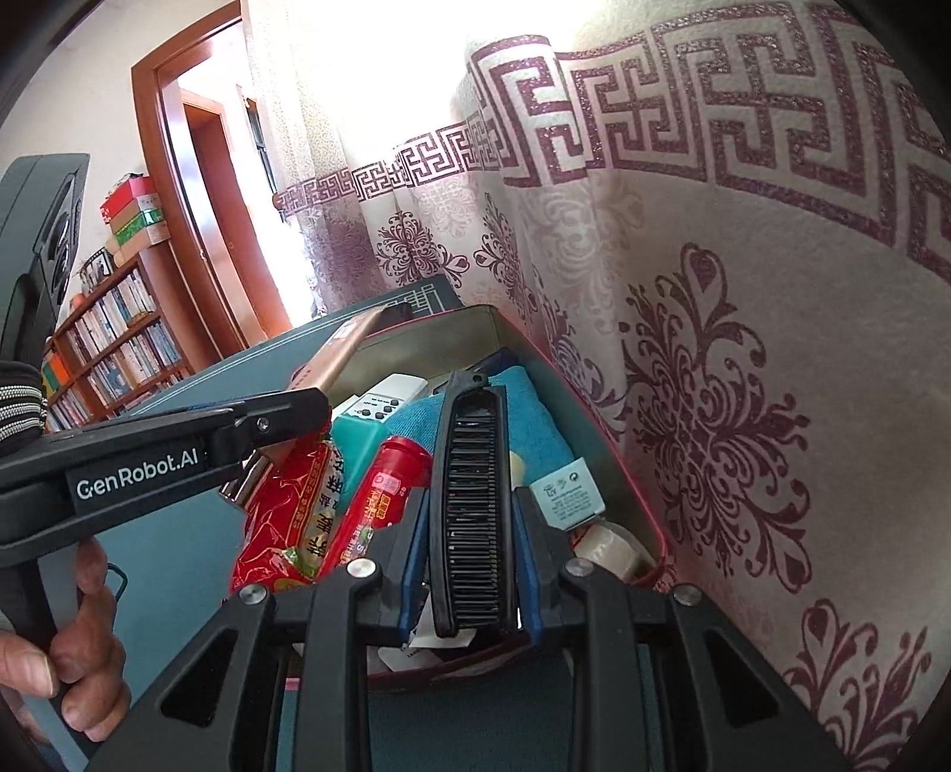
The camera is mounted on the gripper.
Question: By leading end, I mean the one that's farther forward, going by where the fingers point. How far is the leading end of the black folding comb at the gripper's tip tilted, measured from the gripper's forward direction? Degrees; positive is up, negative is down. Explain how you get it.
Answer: Ends: upper (474, 371); lower (467, 637)
Axis, lower to upper (right, down, forward): x=0.02, y=-0.81, z=0.58
Fingers: x=-0.02, y=-0.20, z=0.98
Result: 43

